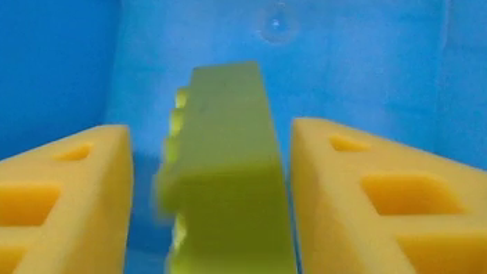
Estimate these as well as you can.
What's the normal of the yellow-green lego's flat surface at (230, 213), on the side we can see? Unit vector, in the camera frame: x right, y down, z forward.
[-0.03, 0.36, -0.93]
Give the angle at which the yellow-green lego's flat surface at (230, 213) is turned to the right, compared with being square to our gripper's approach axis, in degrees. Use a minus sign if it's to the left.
-6
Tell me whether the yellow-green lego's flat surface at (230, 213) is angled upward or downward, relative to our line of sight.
Down.
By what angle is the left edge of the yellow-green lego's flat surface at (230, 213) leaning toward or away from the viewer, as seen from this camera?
Away by 4 degrees.
